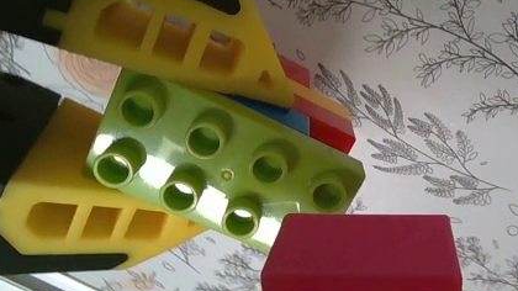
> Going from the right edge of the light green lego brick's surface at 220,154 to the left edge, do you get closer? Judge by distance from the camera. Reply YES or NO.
NO
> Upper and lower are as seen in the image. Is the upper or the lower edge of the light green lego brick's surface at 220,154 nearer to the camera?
Upper
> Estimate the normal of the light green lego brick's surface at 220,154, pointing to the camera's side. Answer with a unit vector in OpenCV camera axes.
[-0.09, 0.27, -0.96]
